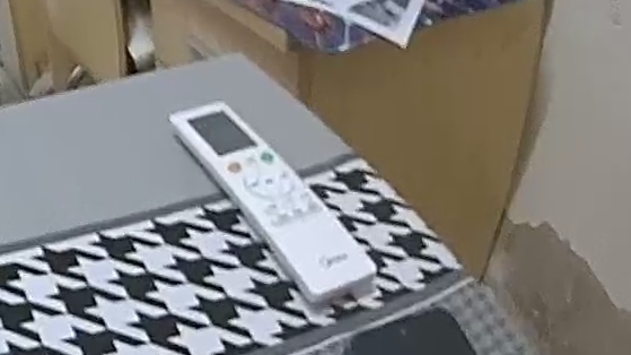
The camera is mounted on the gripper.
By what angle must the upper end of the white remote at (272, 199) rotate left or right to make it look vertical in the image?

turn it right by 39 deg

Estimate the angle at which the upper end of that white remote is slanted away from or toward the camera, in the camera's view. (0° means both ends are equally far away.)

away from the camera by 42 deg

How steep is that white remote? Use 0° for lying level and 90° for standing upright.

0 deg

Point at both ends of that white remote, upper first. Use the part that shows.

(184, 99) and (351, 305)

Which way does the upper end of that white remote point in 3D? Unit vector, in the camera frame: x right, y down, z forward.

[-0.56, -0.53, 0.63]

